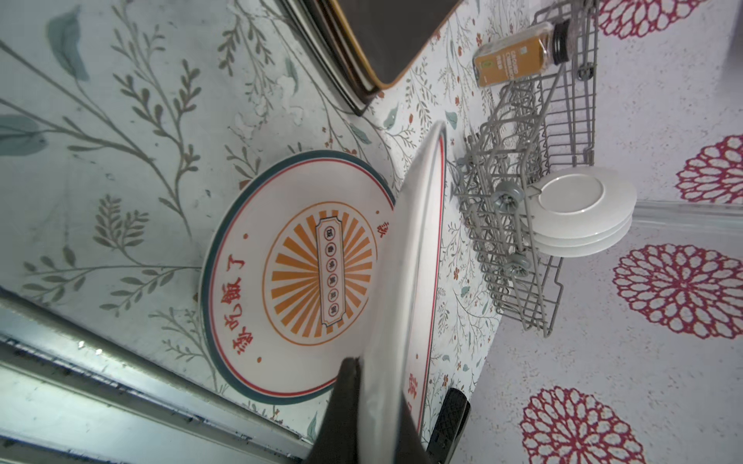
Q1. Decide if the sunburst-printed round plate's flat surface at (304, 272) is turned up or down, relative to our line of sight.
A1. Down.

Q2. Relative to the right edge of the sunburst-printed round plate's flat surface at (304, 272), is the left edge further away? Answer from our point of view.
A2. No.

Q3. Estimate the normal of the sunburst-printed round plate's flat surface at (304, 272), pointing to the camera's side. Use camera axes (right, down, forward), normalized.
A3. x=0.71, y=0.18, z=-0.68

